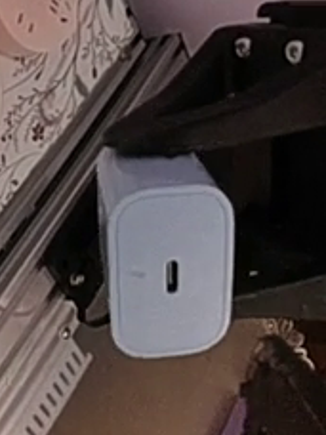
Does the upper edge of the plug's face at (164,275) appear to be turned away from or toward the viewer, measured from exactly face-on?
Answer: toward
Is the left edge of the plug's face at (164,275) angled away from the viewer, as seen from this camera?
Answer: no
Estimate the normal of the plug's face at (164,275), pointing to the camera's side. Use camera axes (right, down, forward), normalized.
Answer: (0.15, 0.36, -0.92)
